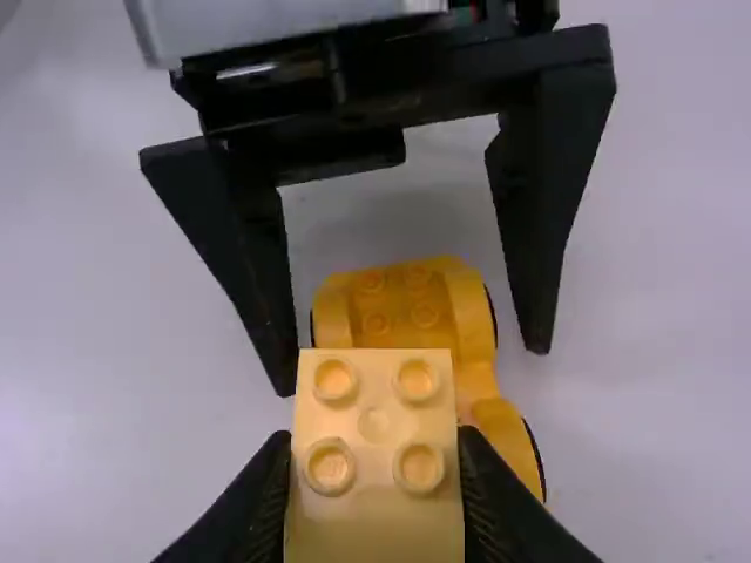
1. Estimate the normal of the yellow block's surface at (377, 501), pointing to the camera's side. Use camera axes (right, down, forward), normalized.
x=-0.02, y=-0.39, z=-0.92
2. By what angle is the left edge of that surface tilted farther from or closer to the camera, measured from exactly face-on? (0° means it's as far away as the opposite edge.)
1° farther from the camera
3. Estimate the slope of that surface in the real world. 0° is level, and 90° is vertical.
9°
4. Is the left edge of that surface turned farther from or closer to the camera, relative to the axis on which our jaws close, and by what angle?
0°
